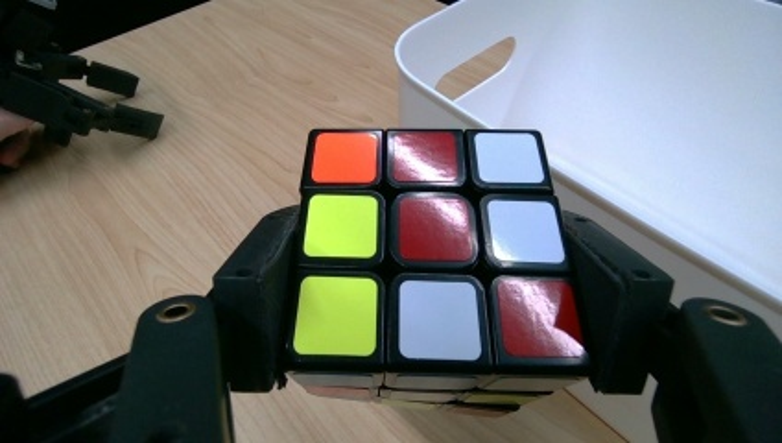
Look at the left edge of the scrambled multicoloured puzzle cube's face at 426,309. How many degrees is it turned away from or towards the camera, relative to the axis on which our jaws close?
Away by 1°

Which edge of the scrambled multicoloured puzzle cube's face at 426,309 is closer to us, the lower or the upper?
Lower

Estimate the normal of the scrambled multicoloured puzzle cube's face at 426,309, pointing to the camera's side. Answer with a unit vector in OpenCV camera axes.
[-0.01, -0.49, -0.87]

